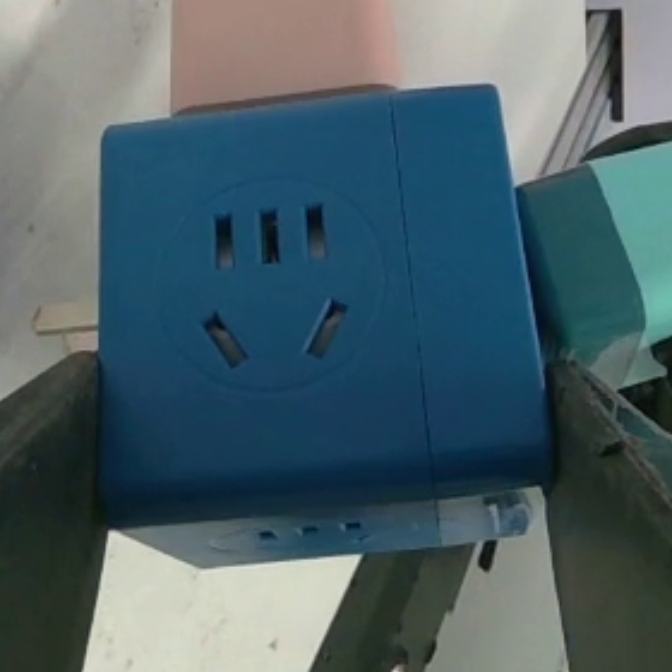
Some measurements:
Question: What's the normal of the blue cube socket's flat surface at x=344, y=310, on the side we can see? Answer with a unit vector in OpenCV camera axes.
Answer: (-0.09, -0.30, -0.95)

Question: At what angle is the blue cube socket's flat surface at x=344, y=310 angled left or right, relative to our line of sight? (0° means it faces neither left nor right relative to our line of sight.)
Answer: Left by 5 degrees.

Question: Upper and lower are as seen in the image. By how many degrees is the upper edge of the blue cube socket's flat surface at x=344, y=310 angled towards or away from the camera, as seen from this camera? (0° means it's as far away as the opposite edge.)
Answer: Away from the camera by 19 degrees.

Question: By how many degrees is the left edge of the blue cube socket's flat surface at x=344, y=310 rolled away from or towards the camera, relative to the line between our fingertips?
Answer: Away from the camera by 3 degrees.

